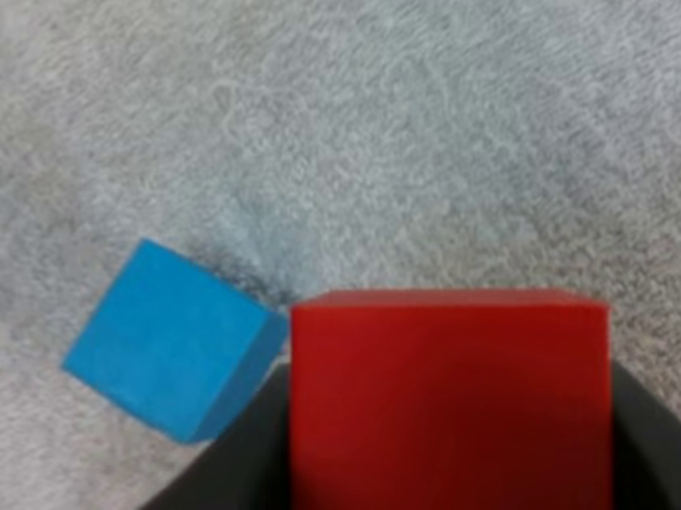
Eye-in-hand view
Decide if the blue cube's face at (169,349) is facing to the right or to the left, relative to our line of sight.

left

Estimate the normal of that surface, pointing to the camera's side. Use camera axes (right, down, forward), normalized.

x=-0.09, y=-0.14, z=-0.99

